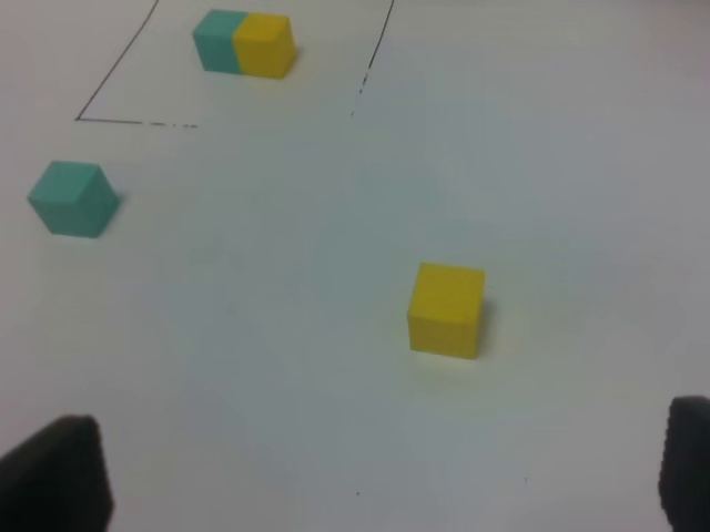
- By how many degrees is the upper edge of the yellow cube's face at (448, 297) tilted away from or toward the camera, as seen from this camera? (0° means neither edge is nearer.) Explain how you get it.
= Normal (right, down, forward): (-0.10, -0.60, -0.80)
Result: away from the camera by 34°
